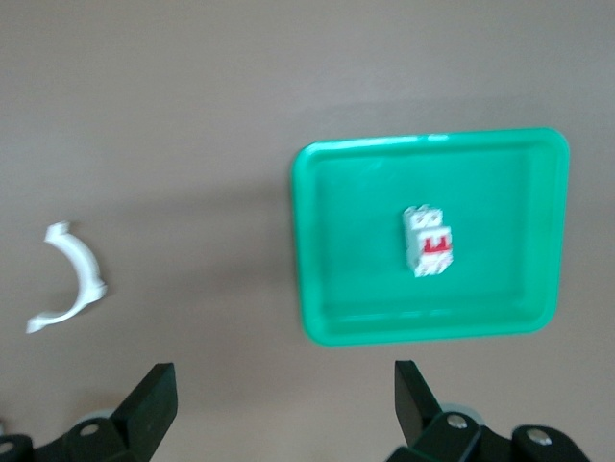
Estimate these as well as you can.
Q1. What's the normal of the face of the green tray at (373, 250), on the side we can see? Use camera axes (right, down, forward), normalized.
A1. x=0.00, y=0.21, z=-0.98

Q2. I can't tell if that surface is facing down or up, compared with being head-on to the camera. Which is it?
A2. down

